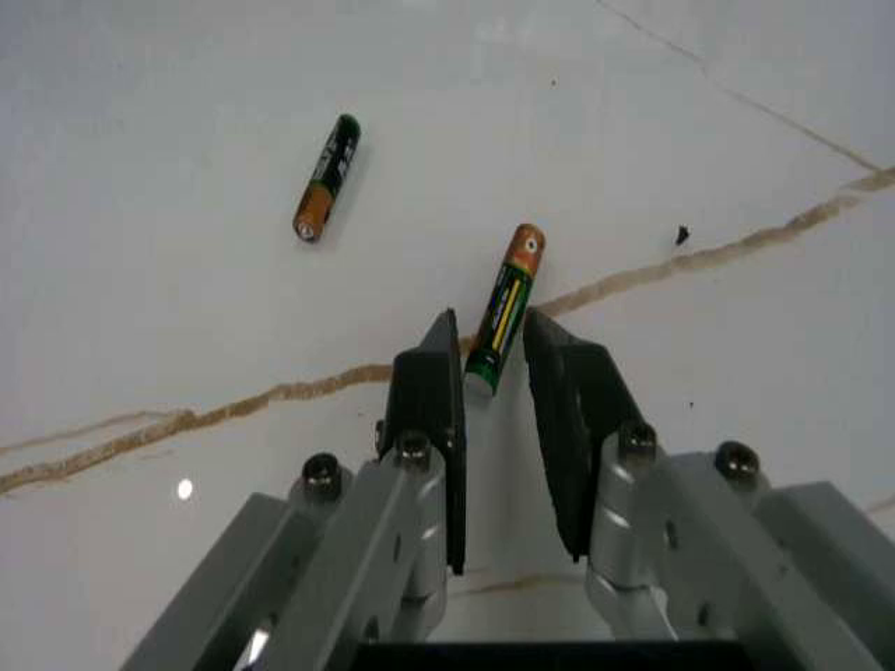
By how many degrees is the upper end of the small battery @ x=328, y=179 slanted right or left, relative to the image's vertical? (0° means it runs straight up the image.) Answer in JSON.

{"direction": "right", "degrees": 23}

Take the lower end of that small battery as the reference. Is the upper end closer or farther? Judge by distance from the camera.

Farther.

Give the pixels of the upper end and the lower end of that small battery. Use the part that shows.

x=353, y=117 and x=303, y=239

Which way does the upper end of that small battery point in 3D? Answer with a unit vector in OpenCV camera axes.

(0.30, -0.85, 0.43)

